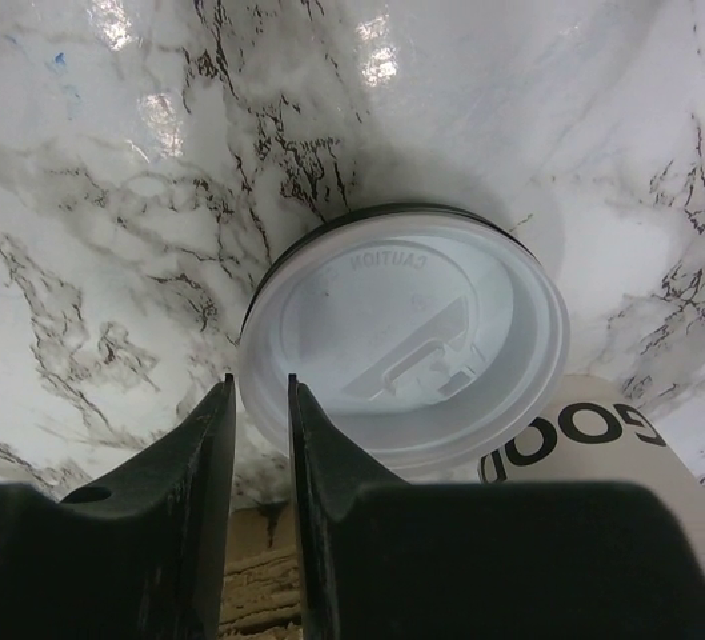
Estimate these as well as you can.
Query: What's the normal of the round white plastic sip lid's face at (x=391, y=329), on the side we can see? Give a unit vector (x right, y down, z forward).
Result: [0.14, 0.63, -0.77]
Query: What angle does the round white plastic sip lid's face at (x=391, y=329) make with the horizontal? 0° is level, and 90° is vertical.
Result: 4°
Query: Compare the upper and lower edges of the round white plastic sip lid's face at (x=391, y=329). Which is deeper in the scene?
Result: lower
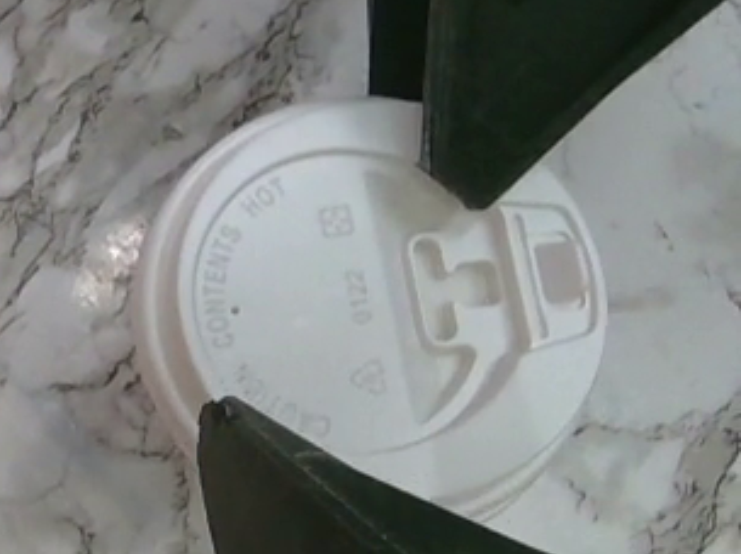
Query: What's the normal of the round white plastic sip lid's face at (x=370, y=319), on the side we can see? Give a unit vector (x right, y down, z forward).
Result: [0.30, -0.14, -0.94]
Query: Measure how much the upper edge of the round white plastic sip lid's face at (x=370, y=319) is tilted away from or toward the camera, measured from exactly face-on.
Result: 6° away
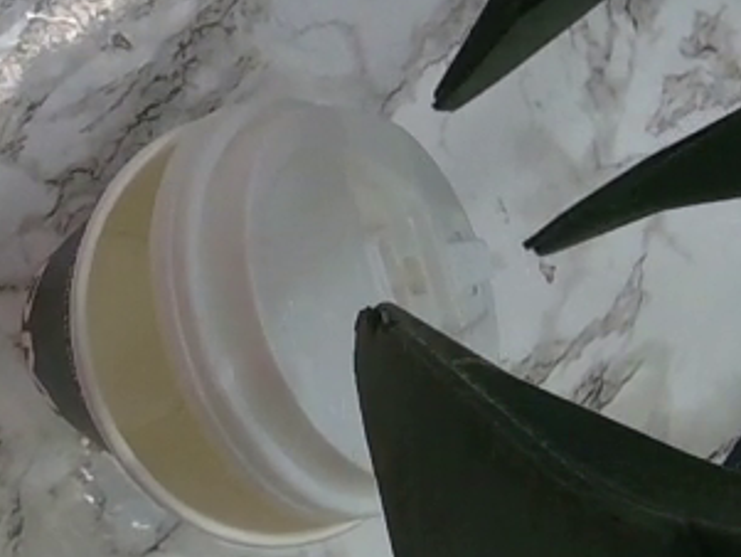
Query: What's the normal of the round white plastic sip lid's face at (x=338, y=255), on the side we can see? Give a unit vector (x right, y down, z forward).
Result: [0.71, -0.25, -0.66]
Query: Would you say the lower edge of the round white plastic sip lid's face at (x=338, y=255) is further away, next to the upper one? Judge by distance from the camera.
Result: no
